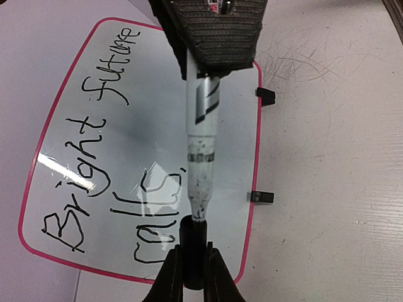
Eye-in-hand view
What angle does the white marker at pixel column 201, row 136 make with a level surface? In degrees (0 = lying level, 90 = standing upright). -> 29°.
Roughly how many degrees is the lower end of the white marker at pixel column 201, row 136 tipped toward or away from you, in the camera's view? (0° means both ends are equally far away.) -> Away by 10°.
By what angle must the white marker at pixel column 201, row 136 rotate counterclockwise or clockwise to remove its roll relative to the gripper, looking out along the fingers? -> Turn it CCW by 1°.
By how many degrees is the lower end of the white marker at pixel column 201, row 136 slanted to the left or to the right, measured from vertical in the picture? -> Left by 1°.
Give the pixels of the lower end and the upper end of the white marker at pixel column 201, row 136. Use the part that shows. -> column 200, row 221 and column 202, row 51
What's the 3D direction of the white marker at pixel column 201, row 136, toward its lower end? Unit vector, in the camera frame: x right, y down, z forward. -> [-0.02, 0.98, 0.21]
